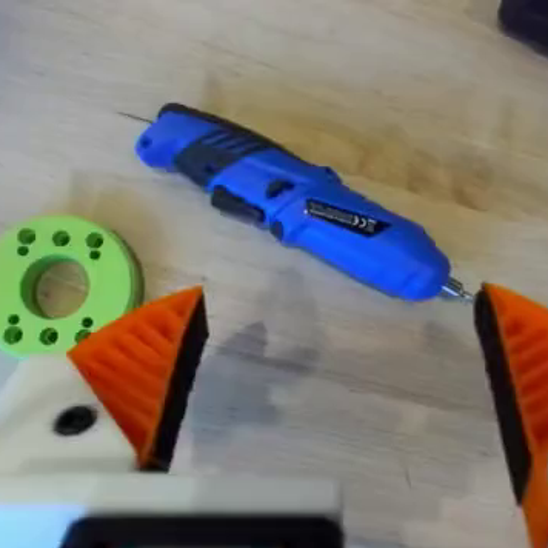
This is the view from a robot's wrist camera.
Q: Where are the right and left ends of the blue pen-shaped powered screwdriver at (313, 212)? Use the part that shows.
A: (469, 301) and (150, 118)
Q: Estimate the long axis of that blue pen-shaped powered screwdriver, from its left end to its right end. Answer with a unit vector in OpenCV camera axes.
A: [0.86, 0.50, -0.13]
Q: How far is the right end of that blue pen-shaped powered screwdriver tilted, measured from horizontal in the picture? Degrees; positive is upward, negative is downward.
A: -30
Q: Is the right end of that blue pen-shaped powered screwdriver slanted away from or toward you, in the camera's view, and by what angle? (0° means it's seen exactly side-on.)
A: 8° toward
